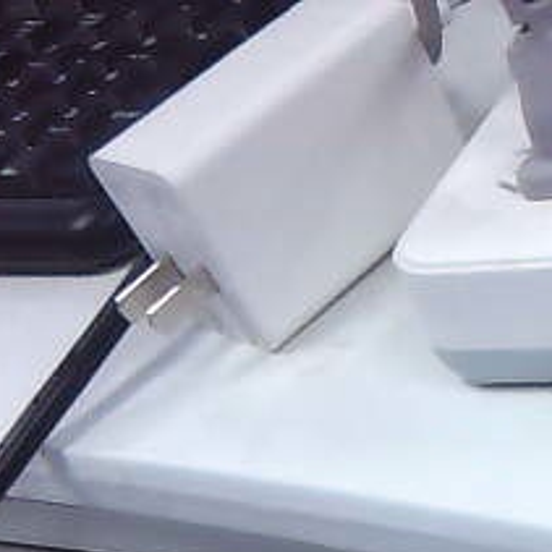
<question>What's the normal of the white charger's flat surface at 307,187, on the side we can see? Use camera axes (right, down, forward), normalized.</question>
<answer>[0.49, 0.13, -0.86]</answer>
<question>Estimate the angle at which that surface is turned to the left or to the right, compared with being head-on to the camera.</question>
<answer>Right by 31°</answer>
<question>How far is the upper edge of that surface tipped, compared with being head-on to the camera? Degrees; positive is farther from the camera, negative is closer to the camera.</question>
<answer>-5</answer>
